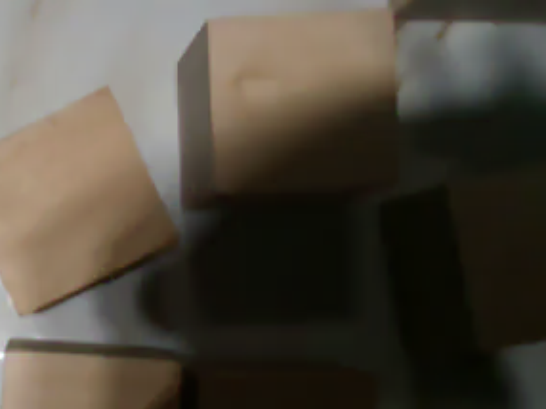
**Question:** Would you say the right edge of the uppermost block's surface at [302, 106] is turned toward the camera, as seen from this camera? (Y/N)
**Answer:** N

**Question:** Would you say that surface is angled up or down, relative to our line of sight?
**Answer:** Up

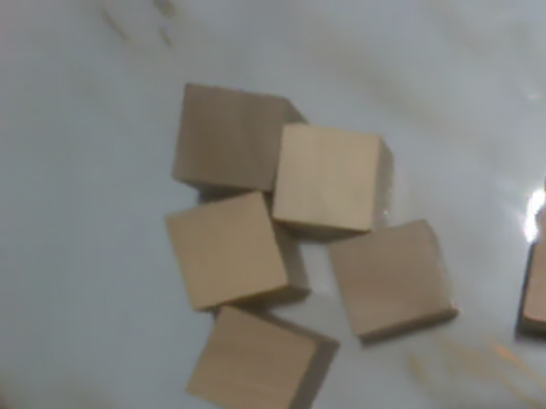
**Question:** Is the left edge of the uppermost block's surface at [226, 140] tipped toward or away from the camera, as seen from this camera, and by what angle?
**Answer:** 18 degrees away

